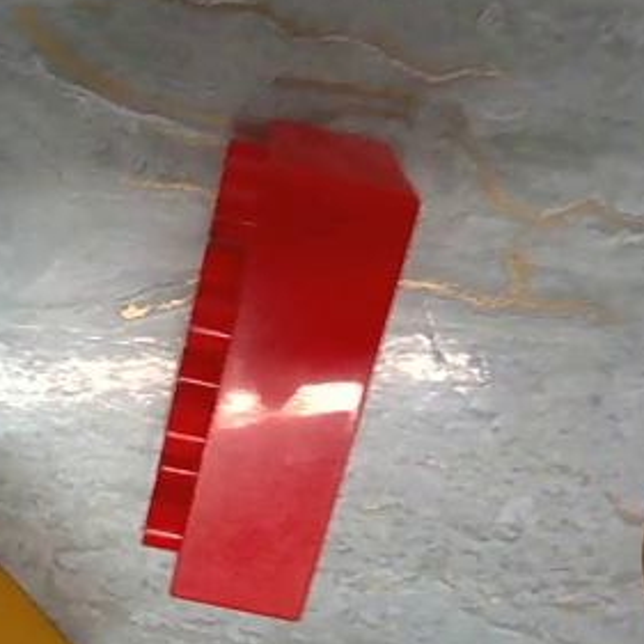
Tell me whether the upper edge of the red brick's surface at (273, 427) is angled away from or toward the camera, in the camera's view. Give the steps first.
Normal (right, down, forward): [0.05, 0.41, -0.91]
Result: toward the camera
